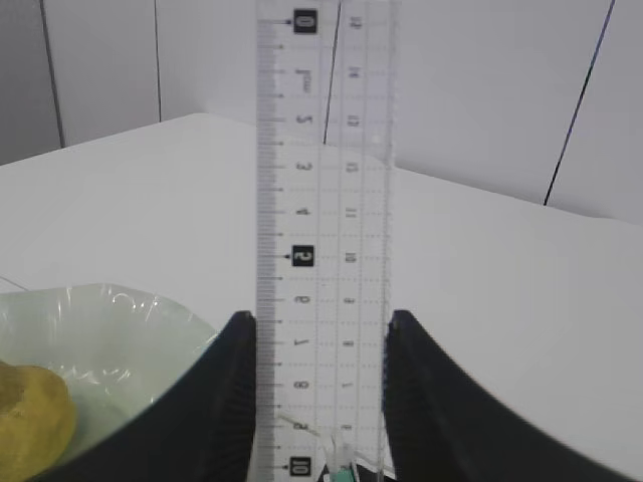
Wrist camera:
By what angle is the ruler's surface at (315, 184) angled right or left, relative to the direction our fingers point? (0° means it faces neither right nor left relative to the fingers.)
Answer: Left by 1 degree.
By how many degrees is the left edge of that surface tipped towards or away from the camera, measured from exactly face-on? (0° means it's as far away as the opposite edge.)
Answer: 0 degrees.
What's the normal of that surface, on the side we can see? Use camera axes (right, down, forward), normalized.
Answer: (0.01, 0.05, -1.00)
